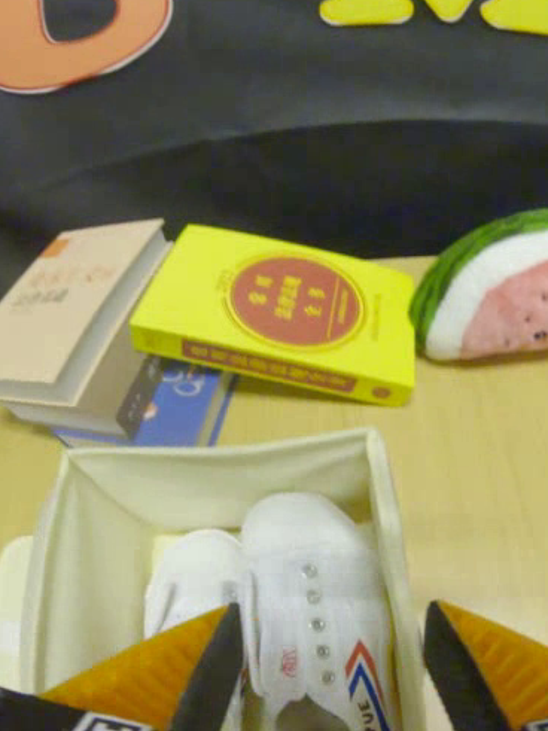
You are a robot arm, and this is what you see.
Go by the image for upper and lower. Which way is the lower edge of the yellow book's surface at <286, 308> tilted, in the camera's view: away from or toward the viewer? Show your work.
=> Normal (right, down, forward): (0.14, -0.58, -0.80)
Result: toward
